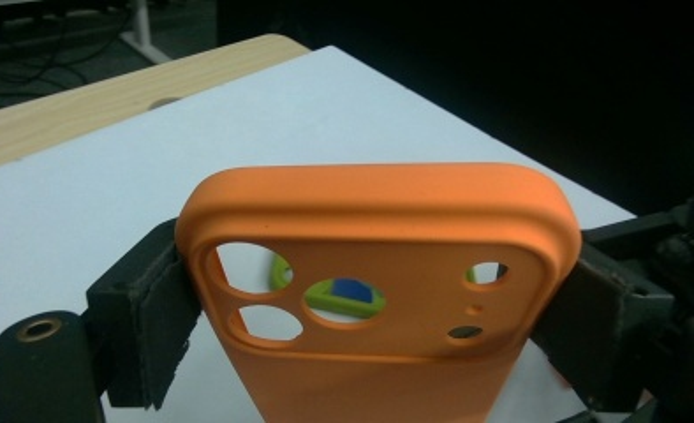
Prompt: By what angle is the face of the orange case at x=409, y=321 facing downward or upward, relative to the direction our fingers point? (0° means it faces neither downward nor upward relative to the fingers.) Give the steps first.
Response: Normal (right, down, forward): x=-0.02, y=0.64, z=-0.77
Fingers: x=-0.07, y=-0.30, z=0.95
Result: 23 degrees downward

